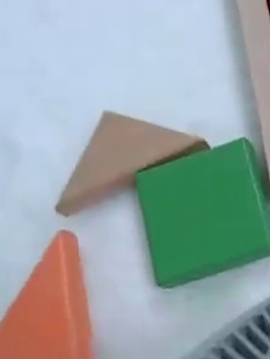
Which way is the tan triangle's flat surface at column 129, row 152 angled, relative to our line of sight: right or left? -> Left
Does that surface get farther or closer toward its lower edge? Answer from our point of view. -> Closer
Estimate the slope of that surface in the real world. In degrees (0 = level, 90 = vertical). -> 7°
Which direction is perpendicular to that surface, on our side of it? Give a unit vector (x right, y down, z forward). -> [-0.45, -0.41, -0.79]
